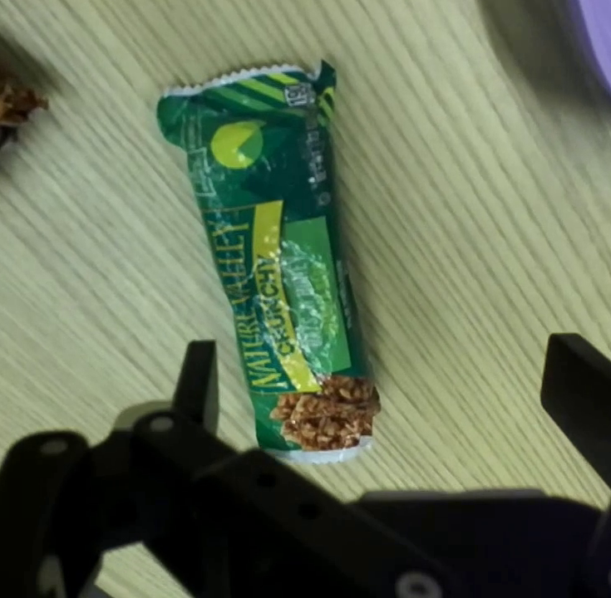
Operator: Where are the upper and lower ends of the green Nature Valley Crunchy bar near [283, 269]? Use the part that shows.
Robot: [242, 71] and [322, 462]
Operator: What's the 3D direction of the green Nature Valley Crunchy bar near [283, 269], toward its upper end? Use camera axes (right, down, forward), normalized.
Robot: x=-0.17, y=-0.90, z=-0.39
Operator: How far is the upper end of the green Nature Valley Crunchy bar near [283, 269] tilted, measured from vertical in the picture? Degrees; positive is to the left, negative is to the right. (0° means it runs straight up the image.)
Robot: 12
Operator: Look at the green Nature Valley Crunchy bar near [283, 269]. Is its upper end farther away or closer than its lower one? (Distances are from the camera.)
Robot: Closer.
